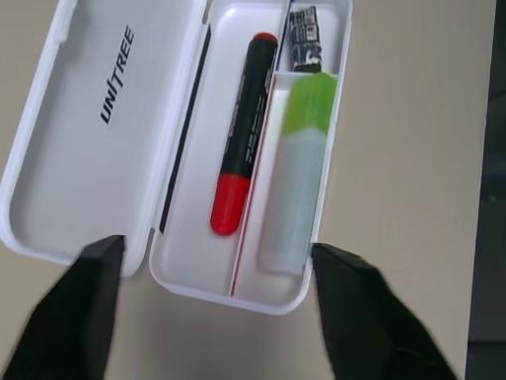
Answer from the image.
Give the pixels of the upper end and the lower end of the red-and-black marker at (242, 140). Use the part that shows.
(264, 32) and (222, 235)

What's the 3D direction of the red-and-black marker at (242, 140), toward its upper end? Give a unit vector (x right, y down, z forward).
x=0.17, y=-0.93, z=0.33

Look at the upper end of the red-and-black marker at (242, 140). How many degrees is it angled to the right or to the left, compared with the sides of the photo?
Right by 12 degrees

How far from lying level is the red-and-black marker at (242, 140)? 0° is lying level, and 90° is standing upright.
1 degree

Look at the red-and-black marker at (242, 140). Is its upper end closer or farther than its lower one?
Farther

